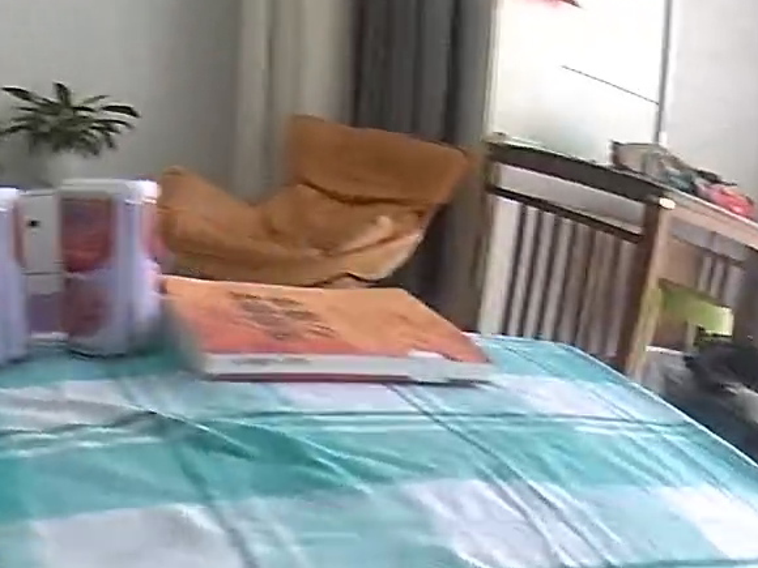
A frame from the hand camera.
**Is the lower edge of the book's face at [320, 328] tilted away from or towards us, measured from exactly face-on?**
towards us

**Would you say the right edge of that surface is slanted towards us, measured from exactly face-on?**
nope

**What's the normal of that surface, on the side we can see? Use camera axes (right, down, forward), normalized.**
x=0.18, y=-0.94, z=-0.28

